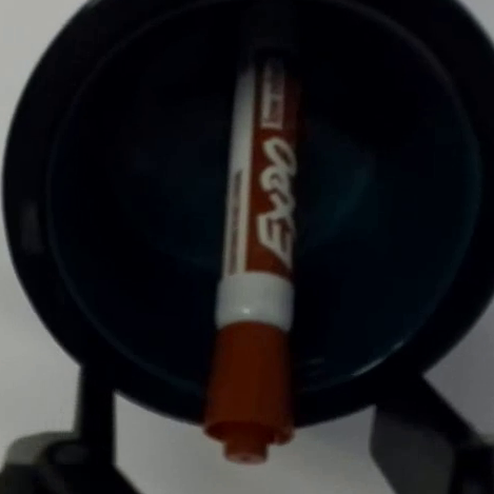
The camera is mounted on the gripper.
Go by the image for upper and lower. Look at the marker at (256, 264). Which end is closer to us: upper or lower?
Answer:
Lower
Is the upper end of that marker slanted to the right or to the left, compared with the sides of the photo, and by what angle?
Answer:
4° right
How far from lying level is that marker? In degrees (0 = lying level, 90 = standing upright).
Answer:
47°
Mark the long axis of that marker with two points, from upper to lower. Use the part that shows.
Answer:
(271, 57) and (243, 462)
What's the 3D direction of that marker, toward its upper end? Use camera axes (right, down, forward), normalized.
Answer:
[0.06, -0.87, 0.49]
